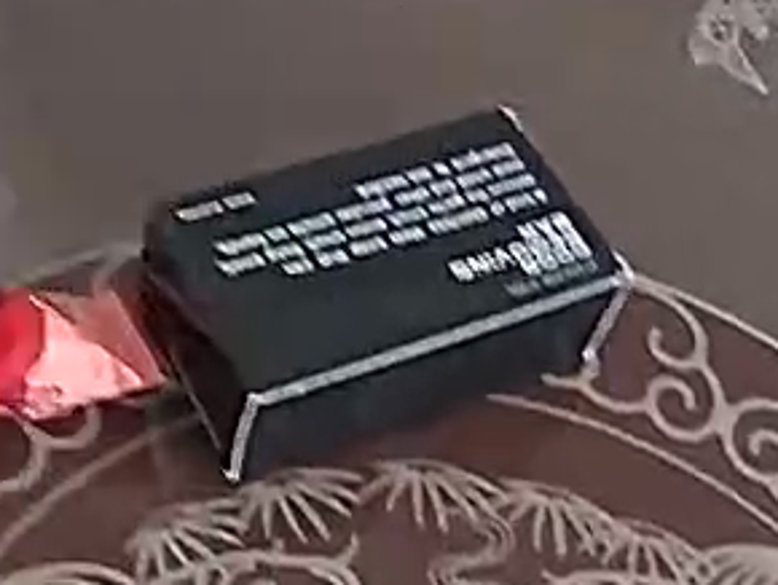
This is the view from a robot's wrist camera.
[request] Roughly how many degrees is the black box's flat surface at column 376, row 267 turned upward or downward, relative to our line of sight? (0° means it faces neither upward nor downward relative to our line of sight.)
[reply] 40 deg upward.
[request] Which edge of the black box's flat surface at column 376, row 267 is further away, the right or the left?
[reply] The right edge.
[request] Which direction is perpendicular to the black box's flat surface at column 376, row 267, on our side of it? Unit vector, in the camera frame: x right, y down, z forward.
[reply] [0.20, -0.62, -0.76]
